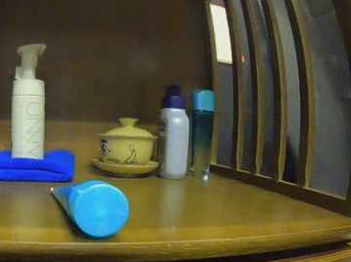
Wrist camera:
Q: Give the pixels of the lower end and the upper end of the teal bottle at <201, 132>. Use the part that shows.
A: <199, 176> and <201, 89>
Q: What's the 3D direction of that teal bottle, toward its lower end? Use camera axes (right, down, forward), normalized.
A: (-0.04, 1.00, 0.03)
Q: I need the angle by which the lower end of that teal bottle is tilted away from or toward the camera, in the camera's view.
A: Away by 2 deg
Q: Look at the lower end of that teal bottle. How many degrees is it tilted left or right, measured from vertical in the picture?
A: Left by 2 deg
